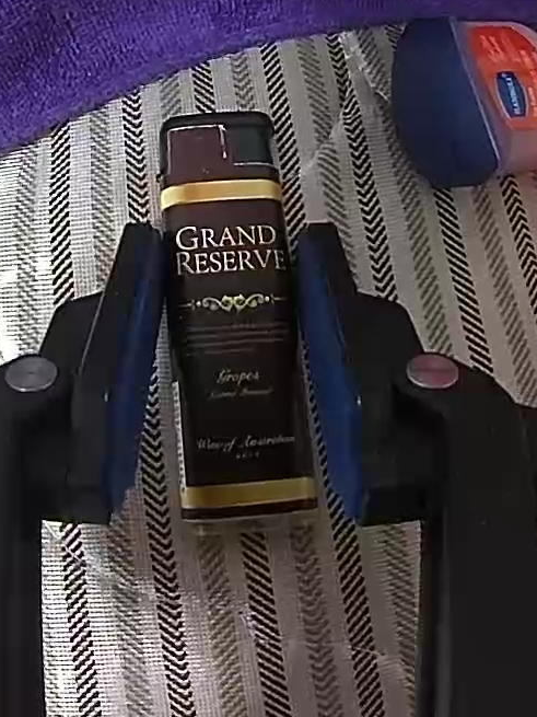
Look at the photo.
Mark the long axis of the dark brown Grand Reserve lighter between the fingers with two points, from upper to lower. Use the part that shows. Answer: (214, 112) and (252, 518)
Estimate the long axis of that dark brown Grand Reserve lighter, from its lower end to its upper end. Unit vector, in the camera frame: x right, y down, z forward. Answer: [-0.11, -0.99, 0.10]
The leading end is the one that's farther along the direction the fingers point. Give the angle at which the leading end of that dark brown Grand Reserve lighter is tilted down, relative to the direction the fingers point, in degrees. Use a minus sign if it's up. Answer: -44
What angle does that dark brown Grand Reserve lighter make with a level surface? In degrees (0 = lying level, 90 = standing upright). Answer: 3 degrees.
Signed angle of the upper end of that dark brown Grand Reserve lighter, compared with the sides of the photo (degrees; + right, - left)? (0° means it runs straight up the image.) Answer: -5
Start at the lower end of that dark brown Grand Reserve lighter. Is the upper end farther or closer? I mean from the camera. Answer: Farther.
